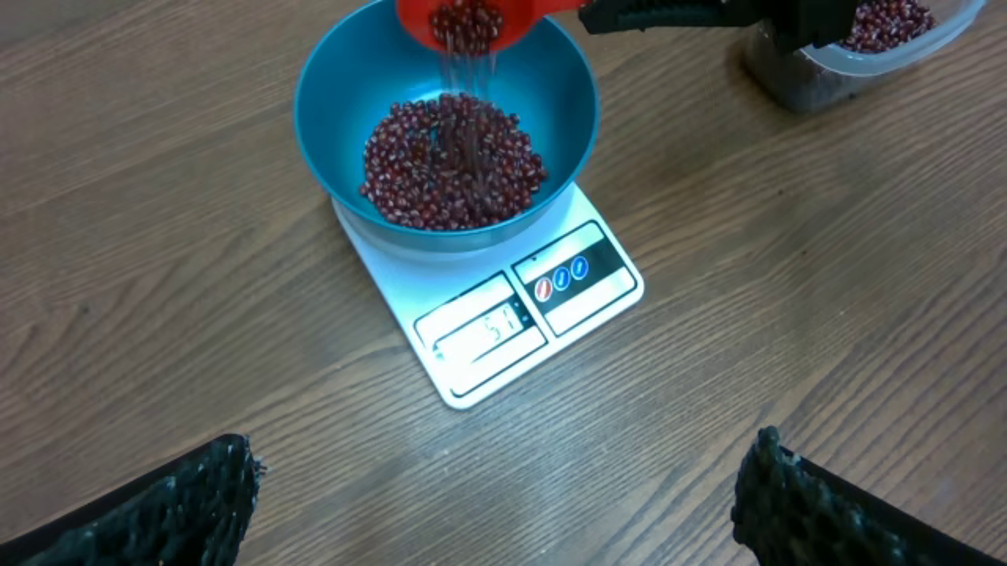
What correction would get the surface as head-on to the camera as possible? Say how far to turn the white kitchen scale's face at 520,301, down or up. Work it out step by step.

Normal (right, down, forward): x=0.09, y=-0.25, z=-0.96
Result: turn it down by 13°

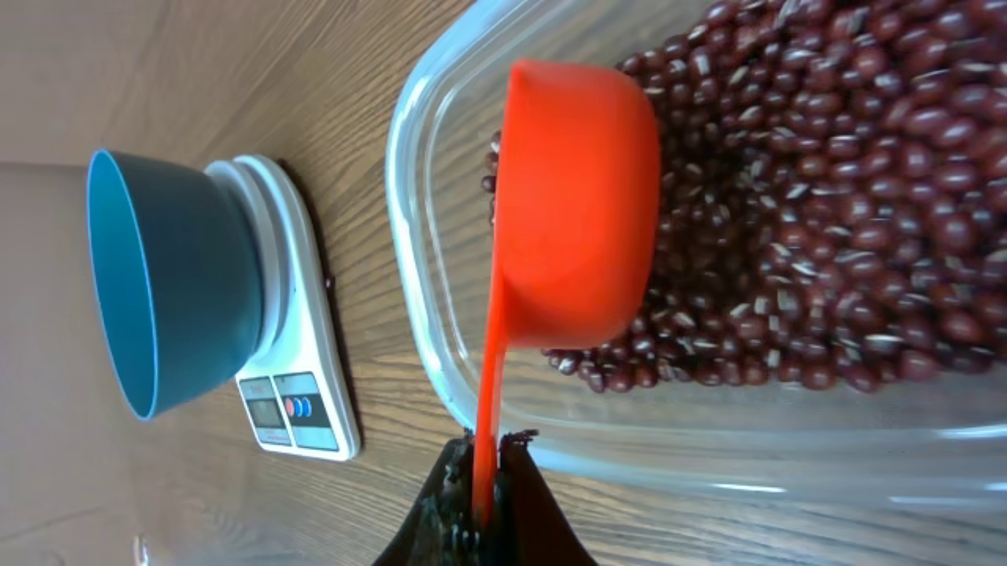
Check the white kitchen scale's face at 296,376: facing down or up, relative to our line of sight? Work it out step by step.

Normal (right, down, forward): x=-0.65, y=0.21, z=-0.73
Result: down

